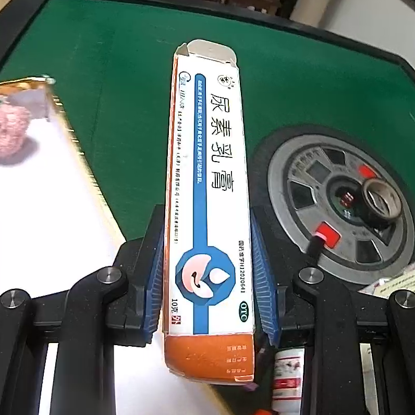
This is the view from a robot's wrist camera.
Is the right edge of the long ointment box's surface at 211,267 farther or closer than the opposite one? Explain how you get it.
Normal (right, down, forward): (0.18, -0.32, -0.93)
Result: farther
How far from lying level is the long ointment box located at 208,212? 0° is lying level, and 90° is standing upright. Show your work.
Ends: lower 209,383; upper 207,39
Axis, upper to lower (right, down, forward): (0.01, 0.95, -0.30)
Up: (0.25, -0.53, -0.81)
Result: 15°
